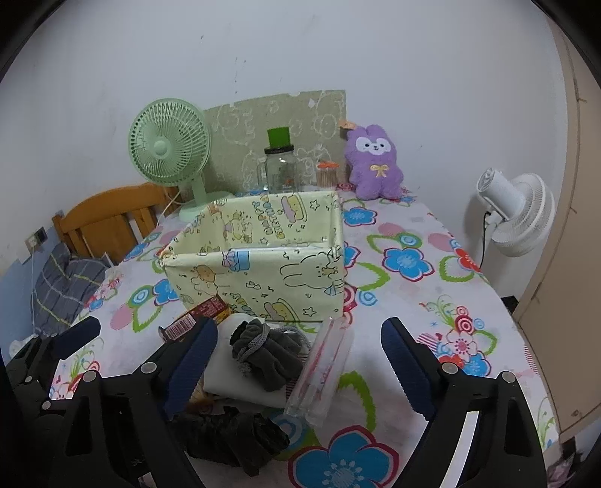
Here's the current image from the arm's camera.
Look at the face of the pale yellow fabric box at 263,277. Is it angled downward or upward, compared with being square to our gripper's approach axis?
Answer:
Downward.
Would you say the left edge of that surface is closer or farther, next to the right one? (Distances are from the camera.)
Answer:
Farther.
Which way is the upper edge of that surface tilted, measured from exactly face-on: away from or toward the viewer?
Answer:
Toward the viewer.
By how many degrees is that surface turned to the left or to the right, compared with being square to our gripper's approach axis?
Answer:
6° to the left.
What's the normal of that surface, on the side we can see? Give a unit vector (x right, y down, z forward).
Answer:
x=-0.09, y=0.54, z=-0.84
